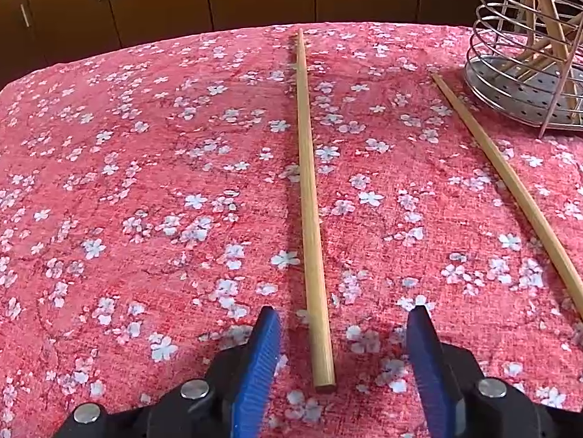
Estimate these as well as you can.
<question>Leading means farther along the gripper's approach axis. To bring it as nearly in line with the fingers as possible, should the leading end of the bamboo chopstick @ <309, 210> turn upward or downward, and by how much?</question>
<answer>turn it down by 36 degrees</answer>
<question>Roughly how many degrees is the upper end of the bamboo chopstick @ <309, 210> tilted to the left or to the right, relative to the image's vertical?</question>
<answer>left by 4 degrees</answer>
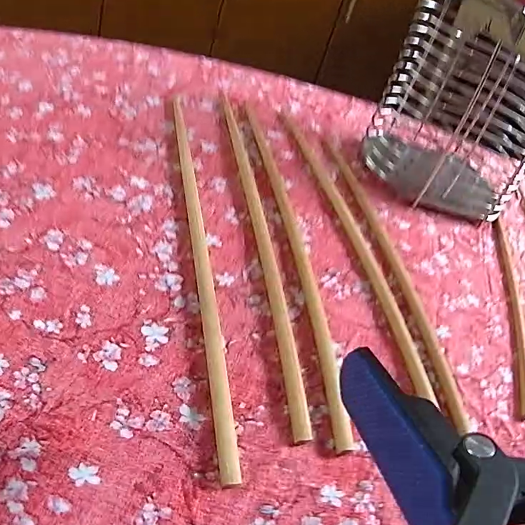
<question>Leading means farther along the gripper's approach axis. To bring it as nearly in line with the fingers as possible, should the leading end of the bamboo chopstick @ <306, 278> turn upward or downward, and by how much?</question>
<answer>turn it down by 30 degrees</answer>
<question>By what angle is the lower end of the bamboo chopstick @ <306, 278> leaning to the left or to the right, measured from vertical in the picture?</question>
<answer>right by 16 degrees</answer>
